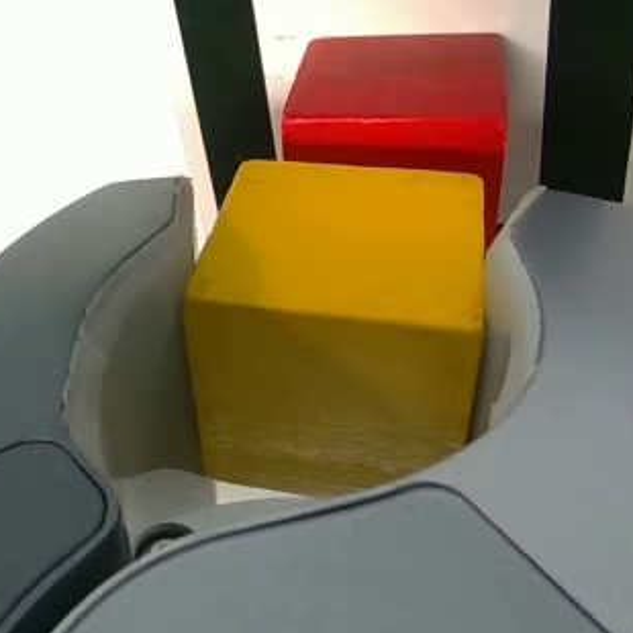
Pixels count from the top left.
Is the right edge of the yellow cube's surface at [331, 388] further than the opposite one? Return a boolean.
False

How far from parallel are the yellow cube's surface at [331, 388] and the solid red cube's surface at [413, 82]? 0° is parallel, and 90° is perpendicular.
88 deg

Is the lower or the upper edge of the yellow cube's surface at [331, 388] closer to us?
Upper

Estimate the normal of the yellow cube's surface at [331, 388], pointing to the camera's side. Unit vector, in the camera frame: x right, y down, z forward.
(-0.17, 0.60, -0.78)

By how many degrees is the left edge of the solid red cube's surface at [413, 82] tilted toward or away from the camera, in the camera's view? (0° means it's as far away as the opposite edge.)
Away by 1 deg

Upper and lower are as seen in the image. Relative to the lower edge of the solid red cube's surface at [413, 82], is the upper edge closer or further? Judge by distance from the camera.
Further

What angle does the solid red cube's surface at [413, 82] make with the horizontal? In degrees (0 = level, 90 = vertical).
88 deg

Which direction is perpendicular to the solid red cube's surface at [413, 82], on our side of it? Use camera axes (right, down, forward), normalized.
(-0.04, -0.78, -0.63)

